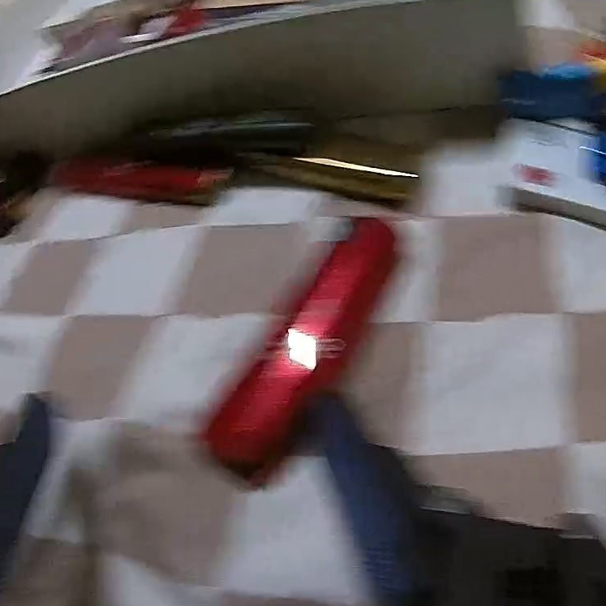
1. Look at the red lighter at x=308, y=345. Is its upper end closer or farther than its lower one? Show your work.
Ends: upper x=384, y=221; lower x=224, y=465
Axis, lower to upper (right, down, forward): (0.51, -0.75, 0.43)
Result: Farther.
